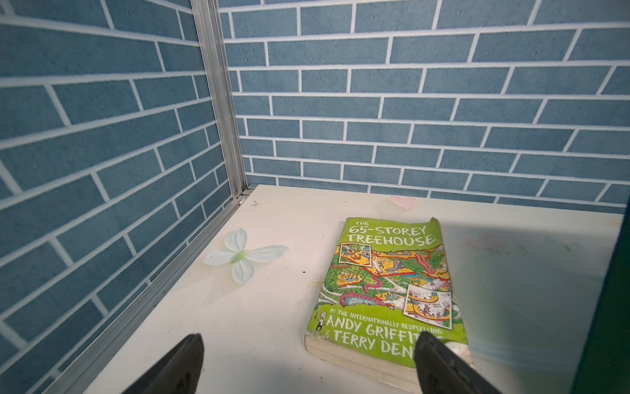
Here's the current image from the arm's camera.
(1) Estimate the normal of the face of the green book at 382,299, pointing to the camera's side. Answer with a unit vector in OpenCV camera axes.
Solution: x=-0.05, y=-0.89, z=-0.44
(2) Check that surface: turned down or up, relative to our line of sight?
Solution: Up
